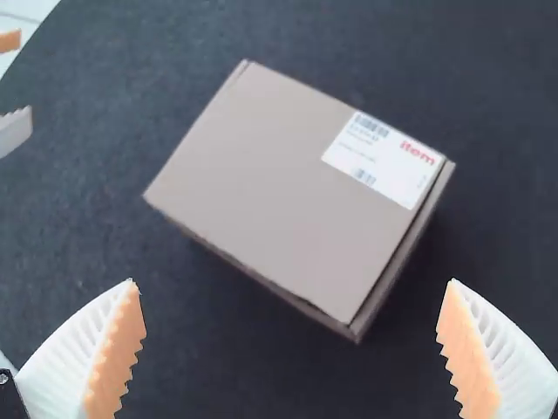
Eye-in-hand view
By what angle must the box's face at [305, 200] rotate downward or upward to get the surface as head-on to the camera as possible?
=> Turn it 20 degrees downward.
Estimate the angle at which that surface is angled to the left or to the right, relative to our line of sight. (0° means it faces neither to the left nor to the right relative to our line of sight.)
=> 7 degrees to the left.
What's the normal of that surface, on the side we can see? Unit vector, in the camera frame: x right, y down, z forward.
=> x=-0.17, y=-0.33, z=-0.93
